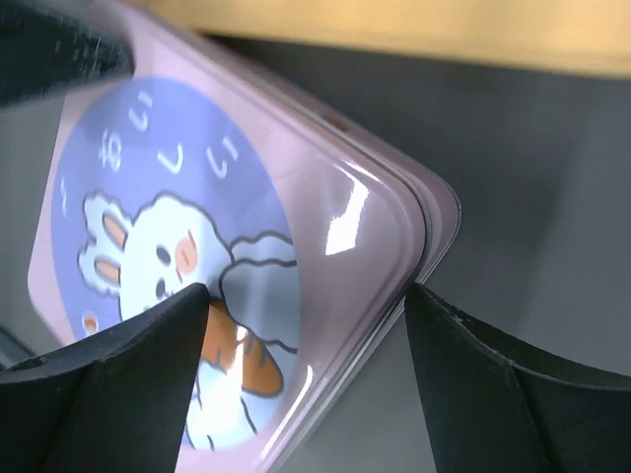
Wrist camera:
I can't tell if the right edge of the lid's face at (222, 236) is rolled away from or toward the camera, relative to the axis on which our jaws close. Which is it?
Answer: Toward the camera
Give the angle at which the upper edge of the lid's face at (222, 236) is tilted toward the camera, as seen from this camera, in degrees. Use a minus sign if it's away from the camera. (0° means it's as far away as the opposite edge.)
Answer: 11
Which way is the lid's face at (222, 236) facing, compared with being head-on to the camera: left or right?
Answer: Left
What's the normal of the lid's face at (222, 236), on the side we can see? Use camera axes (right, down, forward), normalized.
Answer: x=-0.52, y=0.14, z=-0.85
